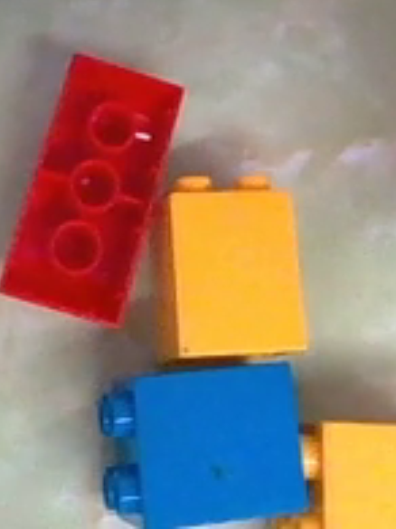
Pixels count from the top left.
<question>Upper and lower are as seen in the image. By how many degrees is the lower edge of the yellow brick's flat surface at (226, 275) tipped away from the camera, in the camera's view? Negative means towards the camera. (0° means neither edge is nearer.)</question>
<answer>-7</answer>
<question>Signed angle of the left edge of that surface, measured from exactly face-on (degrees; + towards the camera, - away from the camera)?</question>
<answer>14</answer>
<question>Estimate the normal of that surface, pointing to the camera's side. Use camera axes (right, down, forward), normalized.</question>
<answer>x=0.21, y=-0.13, z=-0.97</answer>
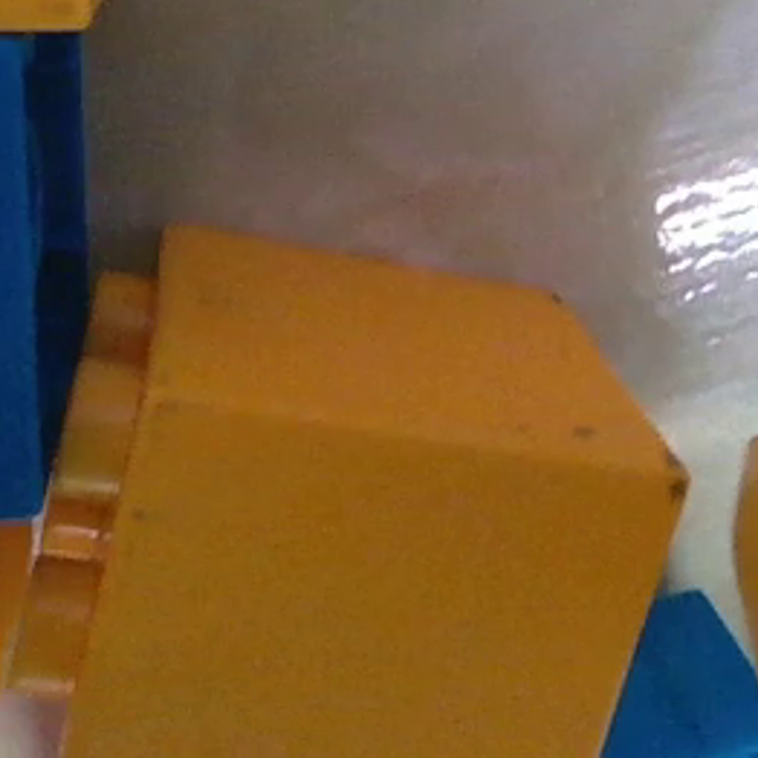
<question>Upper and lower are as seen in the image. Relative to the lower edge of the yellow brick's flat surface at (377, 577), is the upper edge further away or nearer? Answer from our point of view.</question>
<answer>nearer</answer>
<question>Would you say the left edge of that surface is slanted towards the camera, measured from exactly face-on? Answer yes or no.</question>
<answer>yes</answer>
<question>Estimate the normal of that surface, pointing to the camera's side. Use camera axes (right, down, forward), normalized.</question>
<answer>x=0.13, y=0.44, z=-0.89</answer>
